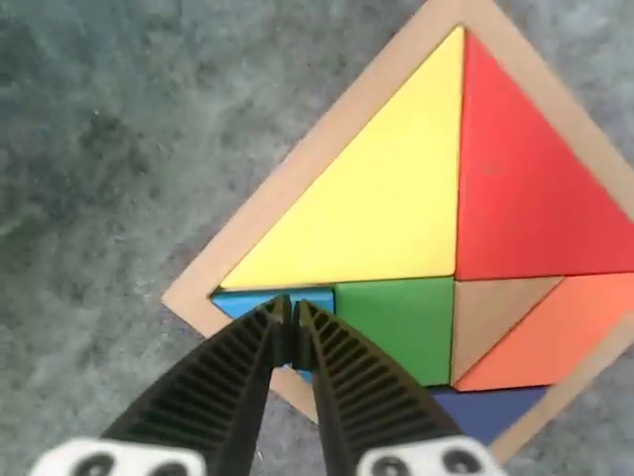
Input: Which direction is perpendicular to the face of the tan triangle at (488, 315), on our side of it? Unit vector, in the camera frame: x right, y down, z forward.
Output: (0.08, 0.20, -0.98)
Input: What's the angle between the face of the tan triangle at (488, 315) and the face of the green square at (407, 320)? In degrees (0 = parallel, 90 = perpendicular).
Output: 2 deg
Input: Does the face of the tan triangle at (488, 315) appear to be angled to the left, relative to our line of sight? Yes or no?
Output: no
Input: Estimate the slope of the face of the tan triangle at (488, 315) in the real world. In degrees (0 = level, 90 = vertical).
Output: 0 deg
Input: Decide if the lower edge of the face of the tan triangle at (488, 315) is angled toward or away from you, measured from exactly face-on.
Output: away from me
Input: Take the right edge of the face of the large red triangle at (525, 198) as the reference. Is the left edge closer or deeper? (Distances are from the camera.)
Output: closer
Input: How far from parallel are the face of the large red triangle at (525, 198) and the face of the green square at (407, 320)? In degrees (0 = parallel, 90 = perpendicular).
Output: 3 deg
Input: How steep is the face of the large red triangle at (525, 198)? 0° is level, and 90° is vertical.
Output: 1 deg
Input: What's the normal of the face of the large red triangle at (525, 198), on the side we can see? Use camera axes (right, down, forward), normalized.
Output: (0.10, 0.20, -0.98)
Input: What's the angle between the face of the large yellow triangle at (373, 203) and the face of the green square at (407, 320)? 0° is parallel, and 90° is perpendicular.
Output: 0 deg
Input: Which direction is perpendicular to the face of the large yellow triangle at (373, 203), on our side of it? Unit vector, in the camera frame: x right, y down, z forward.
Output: (0.05, 0.20, -0.98)
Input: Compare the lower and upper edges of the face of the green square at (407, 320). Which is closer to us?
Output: the upper edge
